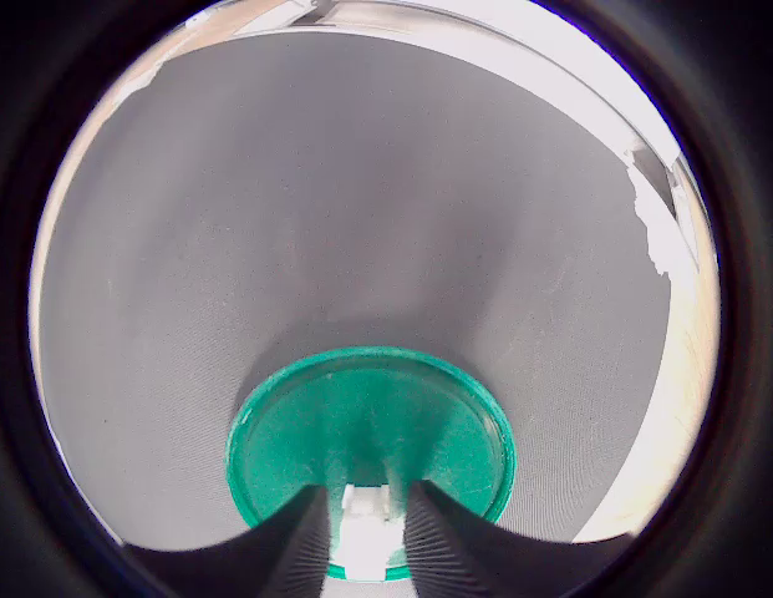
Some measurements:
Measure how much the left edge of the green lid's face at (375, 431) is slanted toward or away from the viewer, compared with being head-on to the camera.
0 deg
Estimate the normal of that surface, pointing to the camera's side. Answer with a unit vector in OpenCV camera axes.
x=0.02, y=-0.07, z=-1.00
